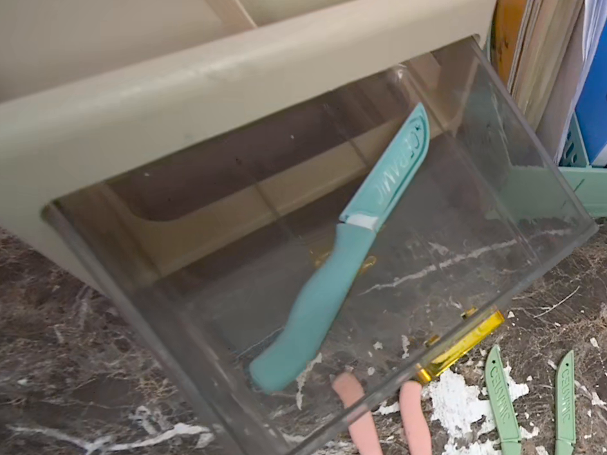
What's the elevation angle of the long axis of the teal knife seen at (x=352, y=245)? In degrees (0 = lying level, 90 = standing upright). 2 degrees
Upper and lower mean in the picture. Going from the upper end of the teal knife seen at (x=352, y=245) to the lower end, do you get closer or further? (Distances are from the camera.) closer
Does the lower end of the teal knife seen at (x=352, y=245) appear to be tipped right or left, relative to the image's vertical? left
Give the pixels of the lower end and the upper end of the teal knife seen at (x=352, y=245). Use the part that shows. (x=270, y=392) and (x=428, y=109)
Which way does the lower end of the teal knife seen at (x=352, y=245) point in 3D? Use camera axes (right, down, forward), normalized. (-0.49, 0.79, -0.37)
